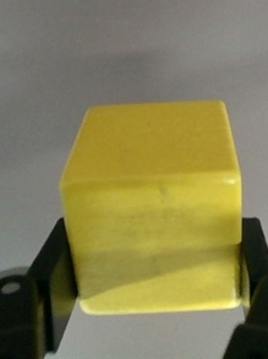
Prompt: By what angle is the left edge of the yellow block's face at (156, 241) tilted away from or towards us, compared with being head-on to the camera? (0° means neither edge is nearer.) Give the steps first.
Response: Normal (right, down, forward): [-0.09, 0.55, -0.83]
Result: away by 4 degrees

